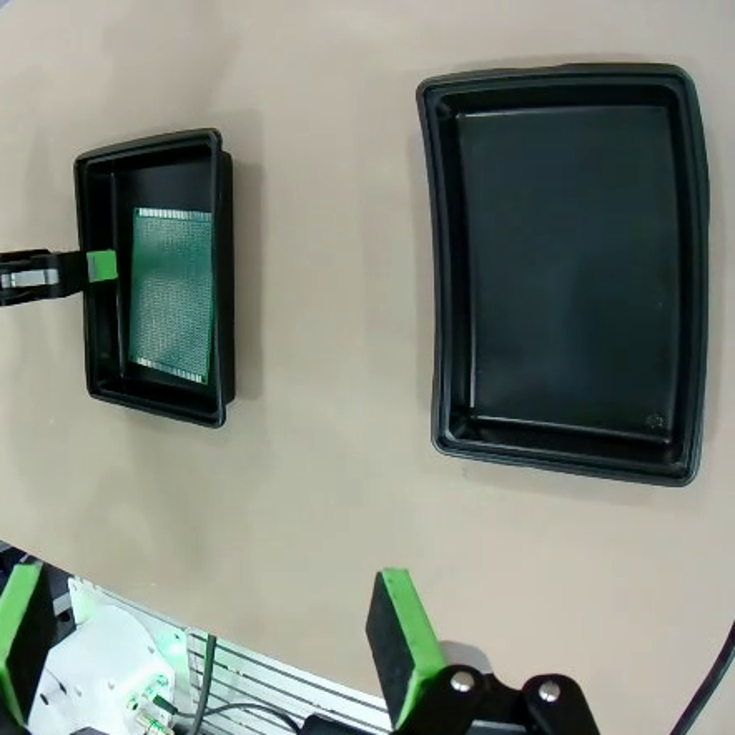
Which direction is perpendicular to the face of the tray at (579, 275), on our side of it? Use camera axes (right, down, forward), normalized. [-0.41, 0.17, -0.90]
